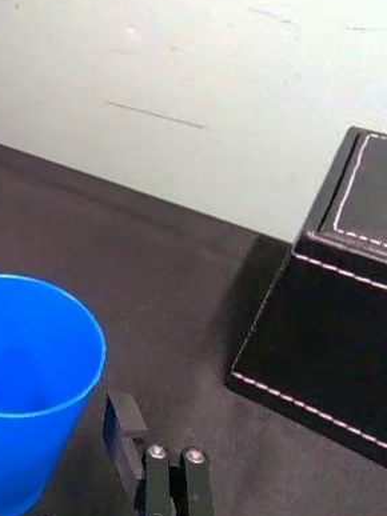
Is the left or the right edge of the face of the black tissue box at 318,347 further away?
the left edge
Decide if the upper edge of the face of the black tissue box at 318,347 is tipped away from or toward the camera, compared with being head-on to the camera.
toward the camera
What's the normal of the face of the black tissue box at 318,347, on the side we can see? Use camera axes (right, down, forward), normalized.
x=-0.30, y=0.51, z=-0.81
